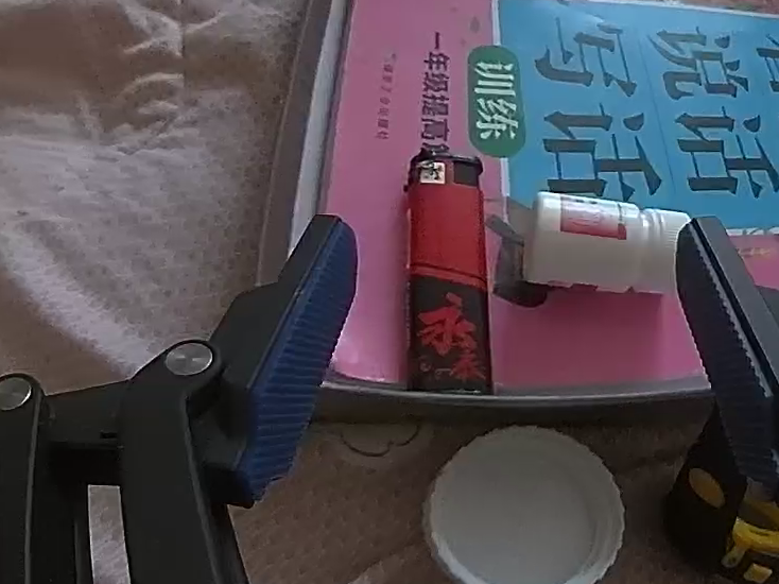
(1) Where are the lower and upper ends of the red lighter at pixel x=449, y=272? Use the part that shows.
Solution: x=454, y=395 and x=445, y=147
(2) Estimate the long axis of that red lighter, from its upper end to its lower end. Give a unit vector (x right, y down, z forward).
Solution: (-0.02, 0.93, -0.38)
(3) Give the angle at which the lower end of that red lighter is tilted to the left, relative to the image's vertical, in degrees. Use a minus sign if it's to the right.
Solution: -2
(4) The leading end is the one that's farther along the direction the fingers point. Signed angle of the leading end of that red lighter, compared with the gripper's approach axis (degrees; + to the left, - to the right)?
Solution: 6
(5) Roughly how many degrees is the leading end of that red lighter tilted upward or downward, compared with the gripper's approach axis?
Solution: Upward by 32 degrees.
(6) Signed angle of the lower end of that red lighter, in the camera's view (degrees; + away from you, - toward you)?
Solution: -25
